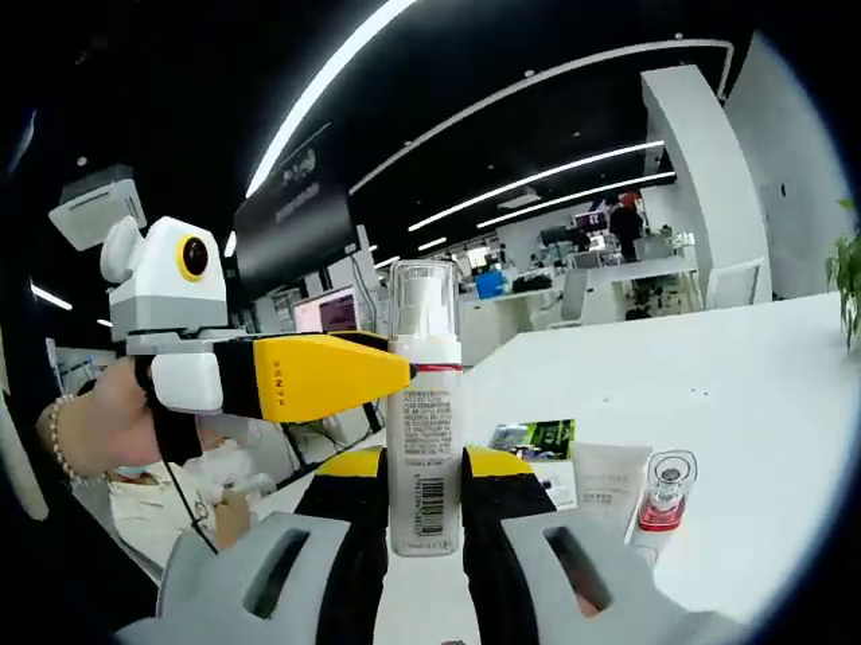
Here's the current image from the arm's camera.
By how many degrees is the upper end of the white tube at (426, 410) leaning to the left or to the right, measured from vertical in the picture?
1 degree to the right
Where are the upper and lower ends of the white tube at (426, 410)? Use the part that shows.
(429, 261) and (422, 556)
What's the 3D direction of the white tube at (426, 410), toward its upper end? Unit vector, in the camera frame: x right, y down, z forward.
[0.02, -0.98, 0.20]
